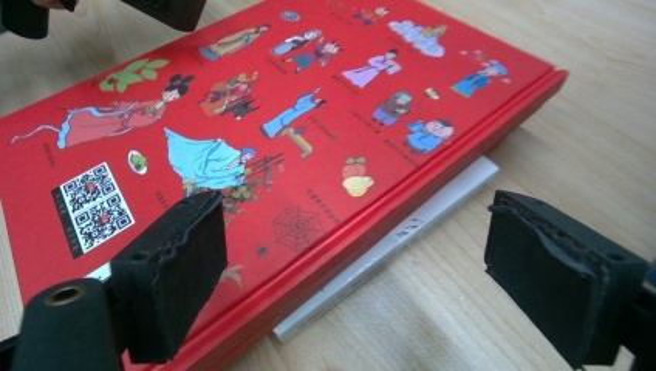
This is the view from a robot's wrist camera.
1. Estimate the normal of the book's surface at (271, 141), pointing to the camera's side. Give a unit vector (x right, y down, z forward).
[-0.06, -0.54, -0.84]
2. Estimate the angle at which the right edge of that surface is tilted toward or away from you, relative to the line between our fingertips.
4 degrees toward
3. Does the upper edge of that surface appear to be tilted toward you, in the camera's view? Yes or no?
no
